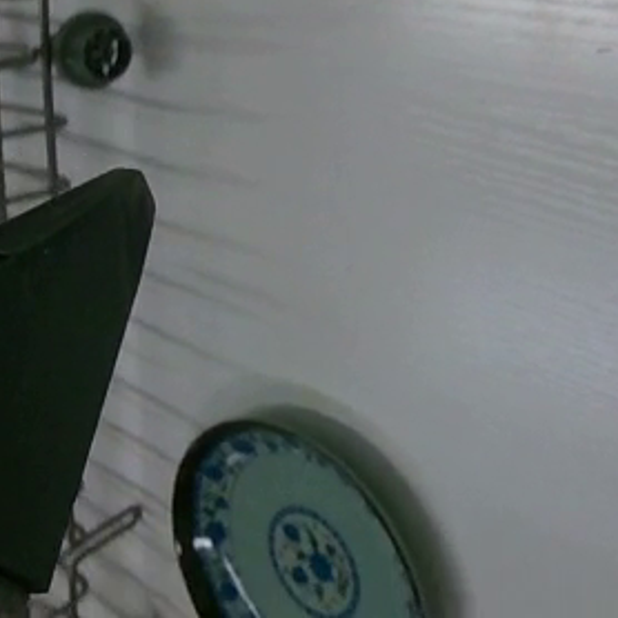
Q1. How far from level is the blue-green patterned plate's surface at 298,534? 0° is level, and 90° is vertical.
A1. 2°

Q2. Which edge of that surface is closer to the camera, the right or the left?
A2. right

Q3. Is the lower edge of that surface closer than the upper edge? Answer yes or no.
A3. no

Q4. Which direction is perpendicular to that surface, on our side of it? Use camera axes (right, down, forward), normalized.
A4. [-0.65, 0.35, -0.68]

